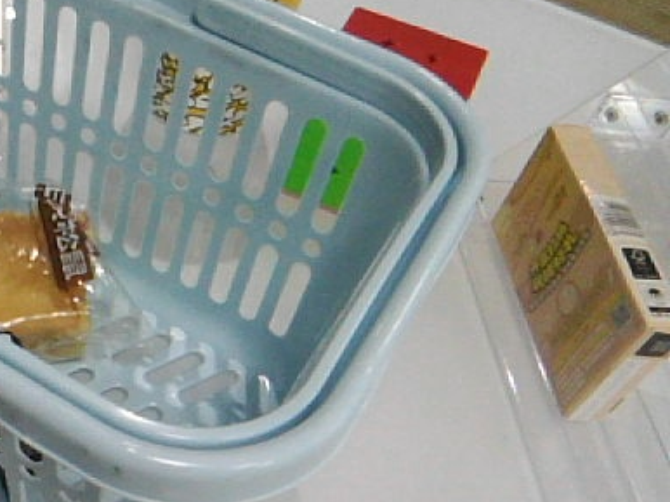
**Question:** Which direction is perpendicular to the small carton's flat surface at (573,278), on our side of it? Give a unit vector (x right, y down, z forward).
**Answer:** x=-0.94, y=-0.08, z=-0.32

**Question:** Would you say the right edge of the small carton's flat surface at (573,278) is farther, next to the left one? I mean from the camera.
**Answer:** No

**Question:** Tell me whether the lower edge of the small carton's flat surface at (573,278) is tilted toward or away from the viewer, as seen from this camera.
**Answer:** Toward the viewer

